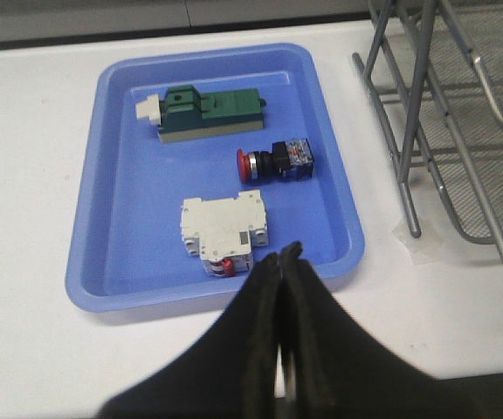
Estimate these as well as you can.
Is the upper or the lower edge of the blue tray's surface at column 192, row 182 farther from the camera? Upper
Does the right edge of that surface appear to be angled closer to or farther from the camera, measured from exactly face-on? Closer
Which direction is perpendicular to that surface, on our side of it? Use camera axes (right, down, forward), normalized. x=-0.08, y=-0.53, z=-0.84
